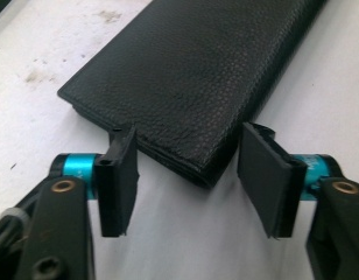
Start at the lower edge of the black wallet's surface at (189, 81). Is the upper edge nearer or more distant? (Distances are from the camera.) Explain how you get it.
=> Normal (right, down, forward): (-0.14, -0.48, -0.86)
Result: more distant
